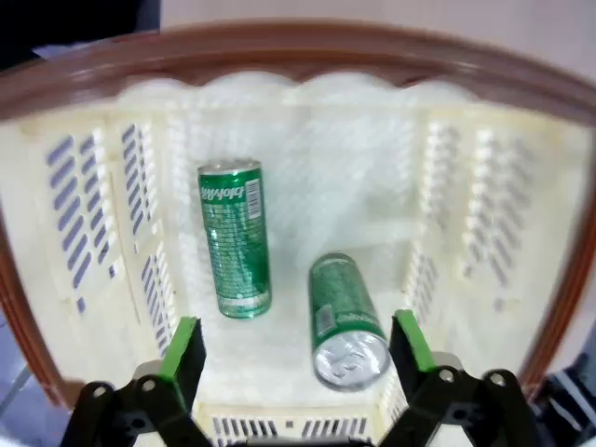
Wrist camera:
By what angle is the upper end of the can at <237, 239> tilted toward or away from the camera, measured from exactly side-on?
24 degrees toward the camera
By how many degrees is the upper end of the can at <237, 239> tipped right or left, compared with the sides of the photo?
8 degrees left
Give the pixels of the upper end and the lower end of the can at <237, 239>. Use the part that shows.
<226, 159> and <249, 318>
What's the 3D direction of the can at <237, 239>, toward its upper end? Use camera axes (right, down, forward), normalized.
(-0.06, -0.93, -0.36)
